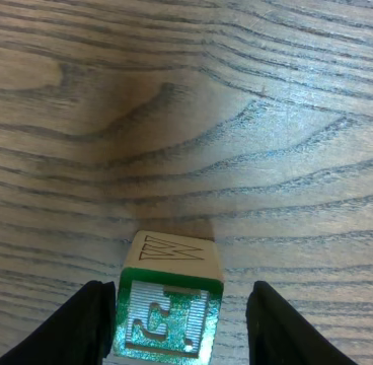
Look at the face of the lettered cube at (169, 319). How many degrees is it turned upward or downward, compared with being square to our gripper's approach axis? up by 21°
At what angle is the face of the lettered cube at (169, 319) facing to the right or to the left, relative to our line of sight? right by 1°
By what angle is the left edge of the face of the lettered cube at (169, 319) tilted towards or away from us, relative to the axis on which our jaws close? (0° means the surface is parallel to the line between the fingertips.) towards by 1°
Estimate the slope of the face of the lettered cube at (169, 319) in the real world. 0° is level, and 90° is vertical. 7°
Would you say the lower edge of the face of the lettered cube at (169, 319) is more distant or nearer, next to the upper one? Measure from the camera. more distant
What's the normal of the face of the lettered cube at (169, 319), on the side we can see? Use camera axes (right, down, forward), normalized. (0.07, 0.08, -0.99)
